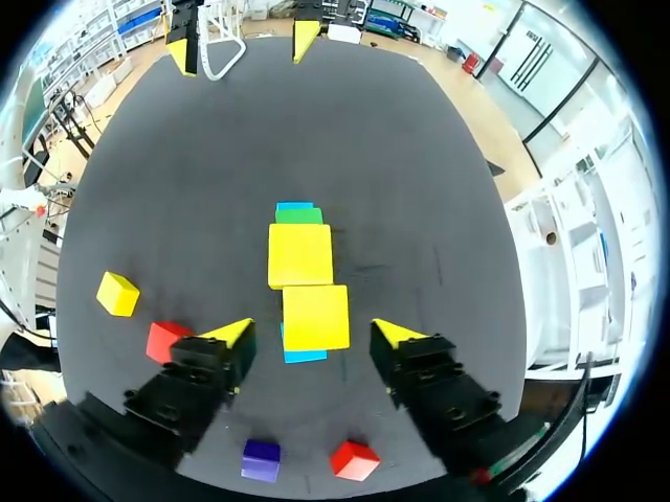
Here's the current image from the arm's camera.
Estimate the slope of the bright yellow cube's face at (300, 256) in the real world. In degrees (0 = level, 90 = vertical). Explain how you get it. Normal (right, down, forward): x=0.20, y=-0.27, z=-0.94
Up: x=0.19, y=-0.29, z=-0.94
Result: 1 degree
